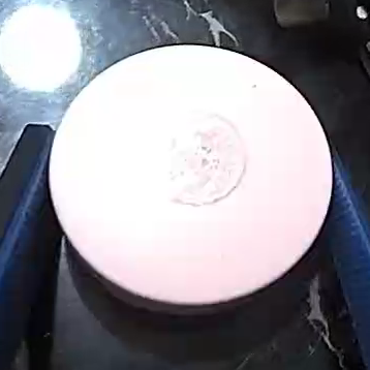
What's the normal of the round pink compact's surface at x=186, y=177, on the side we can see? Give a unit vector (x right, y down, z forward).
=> [0.01, -0.31, -0.95]
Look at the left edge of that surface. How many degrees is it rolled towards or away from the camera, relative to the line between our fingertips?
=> 0 deg.
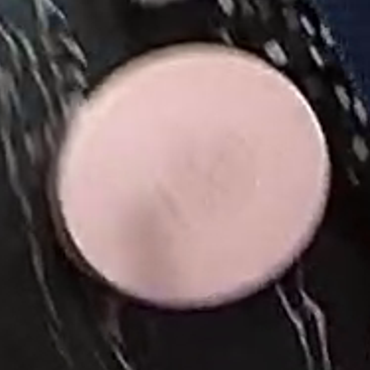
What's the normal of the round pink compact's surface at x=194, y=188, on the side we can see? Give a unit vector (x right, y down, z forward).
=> [0.25, -0.06, -0.97]
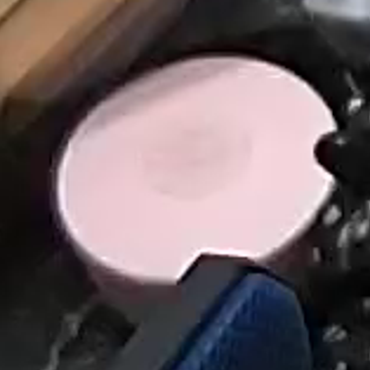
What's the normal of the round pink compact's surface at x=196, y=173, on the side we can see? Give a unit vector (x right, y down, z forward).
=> [-0.27, -0.64, -0.72]
